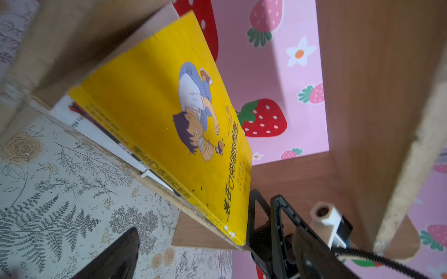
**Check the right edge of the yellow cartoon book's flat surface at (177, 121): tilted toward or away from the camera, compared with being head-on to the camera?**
away

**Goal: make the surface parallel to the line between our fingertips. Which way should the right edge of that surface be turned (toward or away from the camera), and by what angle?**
turn it toward the camera by 59 deg

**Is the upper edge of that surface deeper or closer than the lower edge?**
deeper

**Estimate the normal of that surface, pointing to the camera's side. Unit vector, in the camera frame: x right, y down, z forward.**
x=0.88, y=-0.18, z=-0.43

